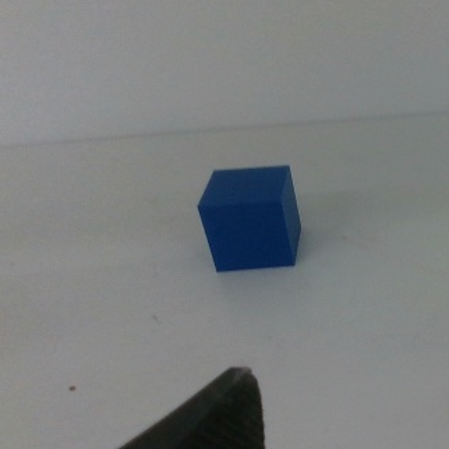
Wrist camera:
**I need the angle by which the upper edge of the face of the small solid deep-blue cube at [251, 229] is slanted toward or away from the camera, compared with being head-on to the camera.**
Toward the camera by 33°

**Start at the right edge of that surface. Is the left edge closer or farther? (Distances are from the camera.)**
Farther

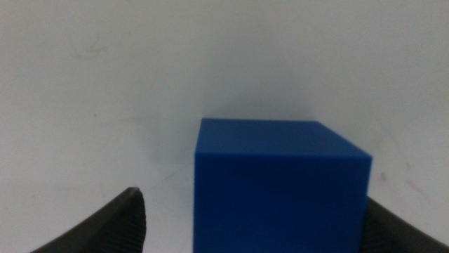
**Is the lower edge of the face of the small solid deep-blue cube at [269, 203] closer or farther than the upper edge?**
Farther

